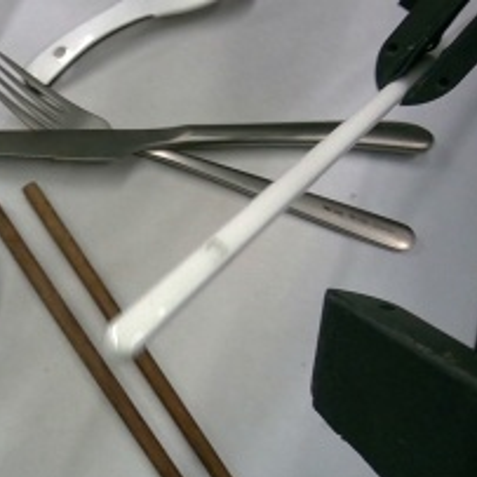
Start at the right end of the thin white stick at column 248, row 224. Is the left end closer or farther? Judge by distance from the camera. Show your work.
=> Ends: left column 109, row 349; right column 419, row 67
Axis, right to left (right, down, forward): [-0.55, 0.53, -0.65]
Result: Closer
